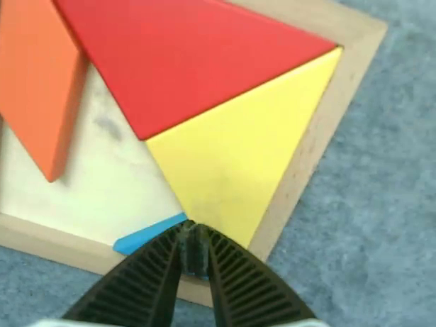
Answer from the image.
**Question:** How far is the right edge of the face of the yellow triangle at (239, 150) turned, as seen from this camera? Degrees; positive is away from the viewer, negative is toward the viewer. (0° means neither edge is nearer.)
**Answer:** 0

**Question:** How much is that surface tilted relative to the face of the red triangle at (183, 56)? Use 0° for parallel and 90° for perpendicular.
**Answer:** 2°.

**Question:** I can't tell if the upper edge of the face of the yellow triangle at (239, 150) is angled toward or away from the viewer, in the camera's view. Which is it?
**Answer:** Toward the viewer.

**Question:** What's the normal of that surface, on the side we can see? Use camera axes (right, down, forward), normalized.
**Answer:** (-0.06, 0.41, -0.91)

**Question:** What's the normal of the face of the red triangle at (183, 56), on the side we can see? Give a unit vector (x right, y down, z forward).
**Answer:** (-0.03, 0.42, -0.91)

